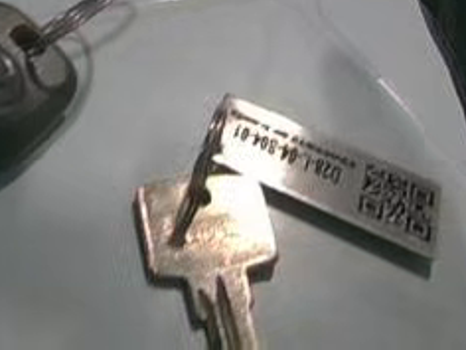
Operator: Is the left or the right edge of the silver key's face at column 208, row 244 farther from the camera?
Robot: the right edge
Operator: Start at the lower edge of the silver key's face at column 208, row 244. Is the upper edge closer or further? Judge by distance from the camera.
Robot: further
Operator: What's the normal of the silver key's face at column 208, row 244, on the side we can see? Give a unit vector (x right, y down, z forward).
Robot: (0.19, -0.55, -0.81)
